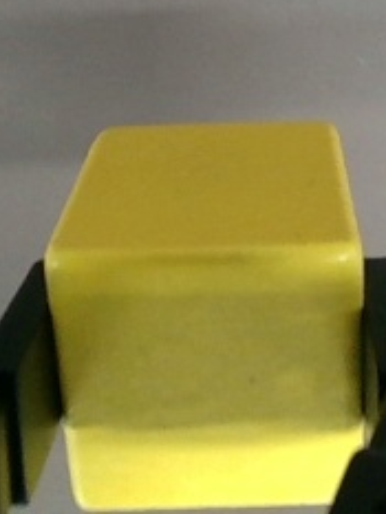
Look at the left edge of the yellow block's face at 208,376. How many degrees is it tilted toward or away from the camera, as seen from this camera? 4 deg away
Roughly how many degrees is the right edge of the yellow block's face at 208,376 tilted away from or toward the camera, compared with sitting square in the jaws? 0 deg
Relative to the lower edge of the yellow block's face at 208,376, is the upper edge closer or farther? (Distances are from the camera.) closer
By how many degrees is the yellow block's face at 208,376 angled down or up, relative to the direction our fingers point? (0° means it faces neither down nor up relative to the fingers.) 6 deg down
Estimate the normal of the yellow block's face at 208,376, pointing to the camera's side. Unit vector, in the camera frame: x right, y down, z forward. [-0.07, 0.50, -0.87]
